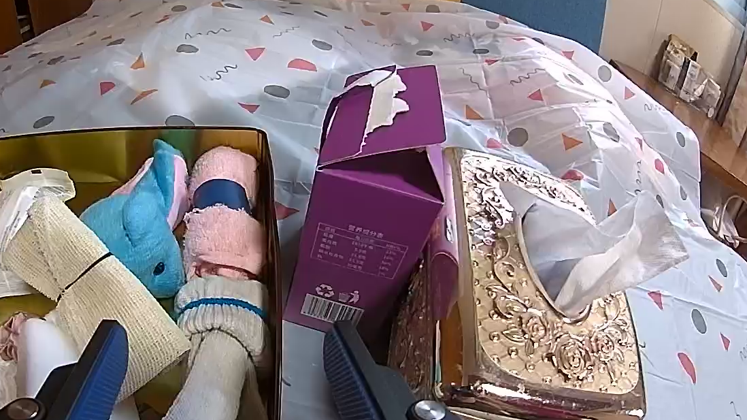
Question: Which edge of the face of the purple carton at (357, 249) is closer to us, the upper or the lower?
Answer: the upper edge

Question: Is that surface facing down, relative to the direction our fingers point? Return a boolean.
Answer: true

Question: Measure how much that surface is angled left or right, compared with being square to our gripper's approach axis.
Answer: left by 21°

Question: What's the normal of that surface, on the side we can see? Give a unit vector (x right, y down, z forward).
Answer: x=-0.06, y=0.62, z=-0.78

